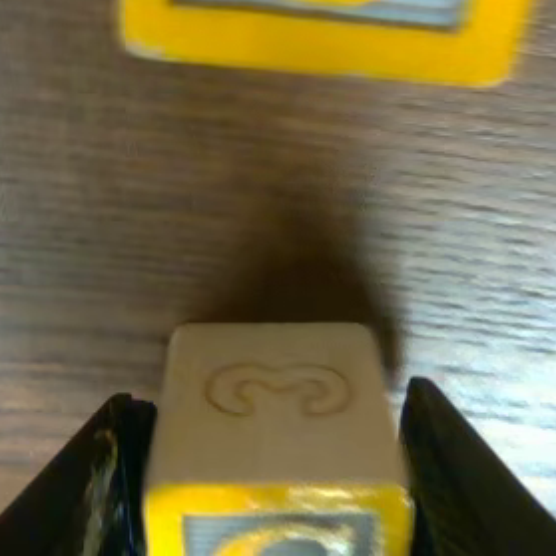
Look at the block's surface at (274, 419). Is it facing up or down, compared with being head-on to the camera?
up
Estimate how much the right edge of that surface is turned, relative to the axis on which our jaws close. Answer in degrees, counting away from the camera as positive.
-1
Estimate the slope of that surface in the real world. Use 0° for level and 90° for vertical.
87°
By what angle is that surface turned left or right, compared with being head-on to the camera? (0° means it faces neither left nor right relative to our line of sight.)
right by 1°
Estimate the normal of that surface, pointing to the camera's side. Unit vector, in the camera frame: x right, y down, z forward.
(0.02, -0.83, -0.56)
